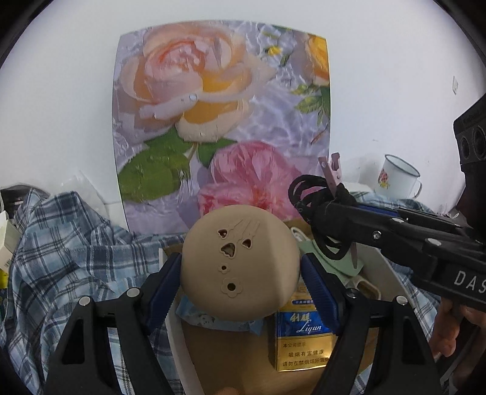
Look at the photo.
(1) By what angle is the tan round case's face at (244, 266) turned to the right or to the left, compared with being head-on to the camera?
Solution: Right by 2°.
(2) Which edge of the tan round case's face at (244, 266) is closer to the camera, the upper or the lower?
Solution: Lower.
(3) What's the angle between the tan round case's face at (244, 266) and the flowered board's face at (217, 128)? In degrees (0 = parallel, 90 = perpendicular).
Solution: 51°.
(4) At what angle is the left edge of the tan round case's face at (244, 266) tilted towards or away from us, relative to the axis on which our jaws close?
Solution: 0°.
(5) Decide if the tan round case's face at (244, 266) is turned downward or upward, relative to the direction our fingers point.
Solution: Up.
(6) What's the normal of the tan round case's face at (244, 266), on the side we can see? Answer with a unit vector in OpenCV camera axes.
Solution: (0.02, -0.51, -0.86)
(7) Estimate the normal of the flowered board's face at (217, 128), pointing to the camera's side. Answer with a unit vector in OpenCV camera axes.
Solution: (0.18, 0.33, -0.93)
